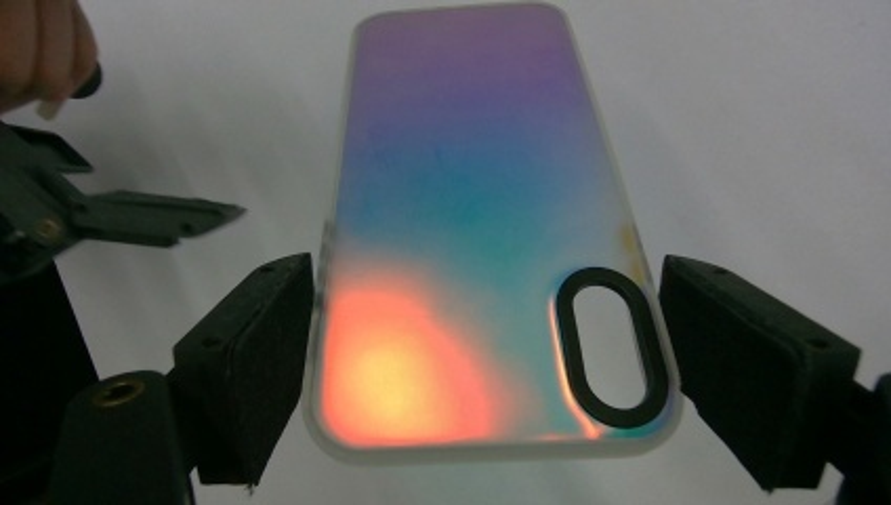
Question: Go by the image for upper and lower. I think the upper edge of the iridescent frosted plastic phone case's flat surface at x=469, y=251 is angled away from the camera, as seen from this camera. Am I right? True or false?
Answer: True.

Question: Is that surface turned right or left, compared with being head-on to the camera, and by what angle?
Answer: Right by 3 degrees.

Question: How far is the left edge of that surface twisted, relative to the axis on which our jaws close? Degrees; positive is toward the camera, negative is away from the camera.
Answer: -1

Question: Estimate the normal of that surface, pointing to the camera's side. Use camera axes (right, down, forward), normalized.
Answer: (-0.01, -0.52, -0.86)

